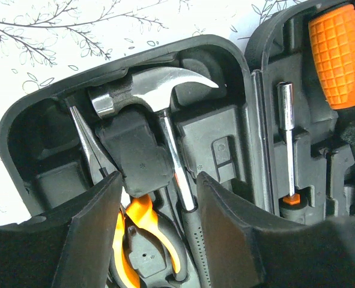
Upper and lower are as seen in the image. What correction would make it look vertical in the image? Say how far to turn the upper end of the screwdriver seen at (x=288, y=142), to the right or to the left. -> turn it 4 degrees right
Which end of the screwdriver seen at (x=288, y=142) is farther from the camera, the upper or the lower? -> lower
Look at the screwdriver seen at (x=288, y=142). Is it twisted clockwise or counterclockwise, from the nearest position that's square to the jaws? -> CCW
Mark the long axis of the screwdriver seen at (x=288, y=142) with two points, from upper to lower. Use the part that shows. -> (x=284, y=81) and (x=293, y=205)
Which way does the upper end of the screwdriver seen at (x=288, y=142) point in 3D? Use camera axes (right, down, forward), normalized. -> (-0.27, -0.87, -0.42)
